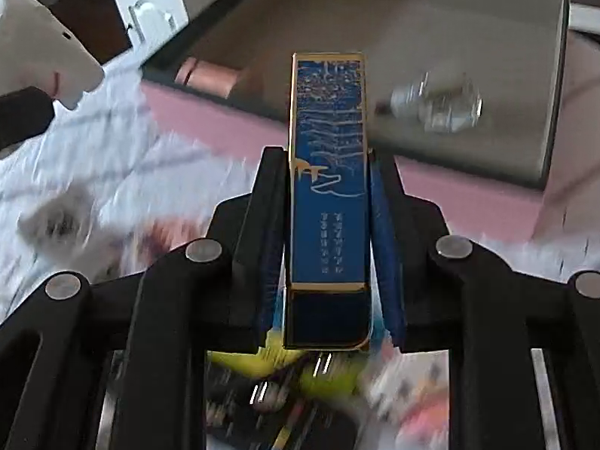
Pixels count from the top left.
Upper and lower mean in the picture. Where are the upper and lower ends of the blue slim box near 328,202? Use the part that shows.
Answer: 325,53 and 330,349
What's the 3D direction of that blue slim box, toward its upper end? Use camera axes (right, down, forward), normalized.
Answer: x=0.01, y=-0.97, z=0.26
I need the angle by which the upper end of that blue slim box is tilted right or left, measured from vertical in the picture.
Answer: left by 1°
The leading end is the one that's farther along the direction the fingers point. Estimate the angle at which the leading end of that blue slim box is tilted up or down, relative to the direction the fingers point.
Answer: up by 38°
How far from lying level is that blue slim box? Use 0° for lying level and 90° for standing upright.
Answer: 18°
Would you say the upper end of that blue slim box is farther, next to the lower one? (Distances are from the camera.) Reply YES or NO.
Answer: YES
